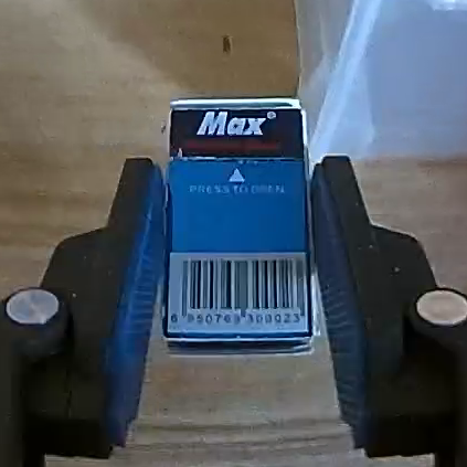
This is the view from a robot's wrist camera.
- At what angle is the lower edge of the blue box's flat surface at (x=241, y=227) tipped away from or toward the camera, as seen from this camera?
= 19° toward.
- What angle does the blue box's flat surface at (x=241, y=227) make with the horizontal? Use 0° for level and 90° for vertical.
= 11°.
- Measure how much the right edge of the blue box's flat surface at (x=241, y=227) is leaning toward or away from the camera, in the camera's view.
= 5° toward.
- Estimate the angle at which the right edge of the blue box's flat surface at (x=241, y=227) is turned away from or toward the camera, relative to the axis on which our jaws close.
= 6° toward.
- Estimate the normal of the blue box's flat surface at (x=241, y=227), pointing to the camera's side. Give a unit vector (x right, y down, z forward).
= x=-0.09, y=-0.31, z=-0.94
